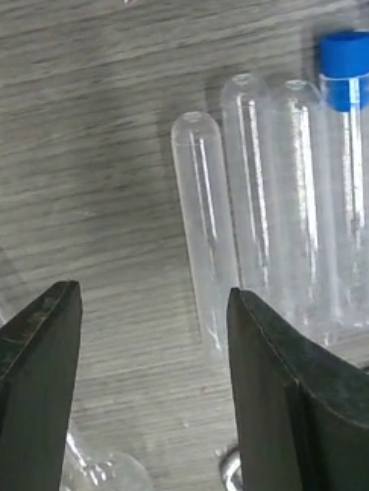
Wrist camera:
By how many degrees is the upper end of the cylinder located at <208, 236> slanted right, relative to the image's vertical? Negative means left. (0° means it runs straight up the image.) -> -5
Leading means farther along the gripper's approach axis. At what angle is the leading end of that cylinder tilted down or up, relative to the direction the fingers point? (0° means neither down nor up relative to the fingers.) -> up by 65°
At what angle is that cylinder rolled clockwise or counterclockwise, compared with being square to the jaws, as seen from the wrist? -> counterclockwise by 8°
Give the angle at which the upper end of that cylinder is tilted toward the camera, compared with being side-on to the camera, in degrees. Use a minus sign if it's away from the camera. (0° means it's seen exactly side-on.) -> 28
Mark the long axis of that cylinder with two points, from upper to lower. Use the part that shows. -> <196, 112> and <218, 361>
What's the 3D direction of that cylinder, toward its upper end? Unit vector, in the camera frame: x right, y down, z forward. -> x=-0.09, y=-0.88, z=-0.46
